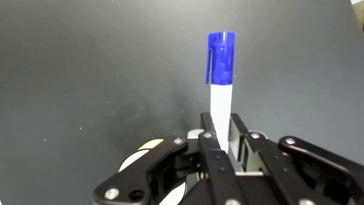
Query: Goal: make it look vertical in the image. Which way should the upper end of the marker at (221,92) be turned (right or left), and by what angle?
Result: 0°
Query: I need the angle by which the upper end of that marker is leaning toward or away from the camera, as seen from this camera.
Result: 11° toward
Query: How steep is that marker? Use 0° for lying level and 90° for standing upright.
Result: 10°
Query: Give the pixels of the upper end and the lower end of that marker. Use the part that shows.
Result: (221,31) and (221,152)
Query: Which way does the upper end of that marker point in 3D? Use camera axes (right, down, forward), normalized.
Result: x=-0.04, y=-0.97, z=-0.22
